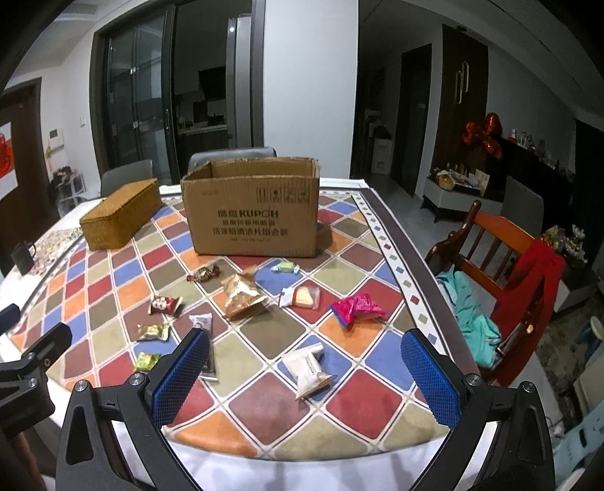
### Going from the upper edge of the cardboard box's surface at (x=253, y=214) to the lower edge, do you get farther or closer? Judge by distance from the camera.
farther

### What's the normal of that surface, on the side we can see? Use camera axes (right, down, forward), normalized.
x=-0.04, y=0.56, z=-0.83

